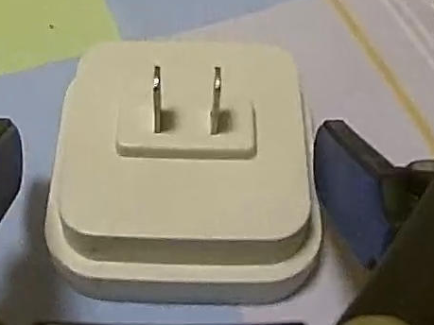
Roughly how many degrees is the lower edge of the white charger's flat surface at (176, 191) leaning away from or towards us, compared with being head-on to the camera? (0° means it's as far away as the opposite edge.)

25° towards us.

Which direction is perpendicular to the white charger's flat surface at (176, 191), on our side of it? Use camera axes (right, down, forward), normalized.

[0.03, -0.45, -0.89]

